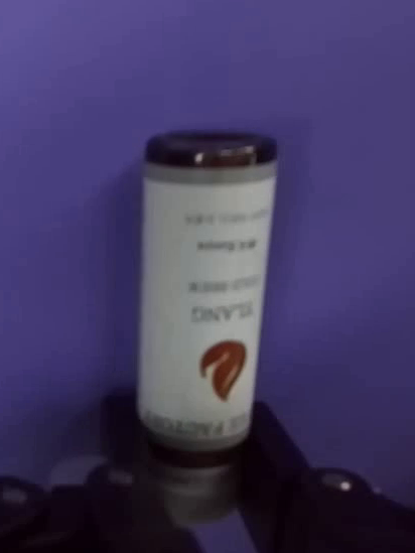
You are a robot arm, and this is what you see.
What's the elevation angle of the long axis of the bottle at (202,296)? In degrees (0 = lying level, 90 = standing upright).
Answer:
4 degrees
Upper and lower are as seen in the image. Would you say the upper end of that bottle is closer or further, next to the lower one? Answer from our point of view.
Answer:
closer
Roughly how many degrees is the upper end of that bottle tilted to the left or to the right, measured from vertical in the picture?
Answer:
3 degrees right
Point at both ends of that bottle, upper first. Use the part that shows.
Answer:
(211,132) and (194,452)
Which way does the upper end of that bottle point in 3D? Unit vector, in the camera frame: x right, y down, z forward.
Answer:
(0.04, -0.96, -0.26)
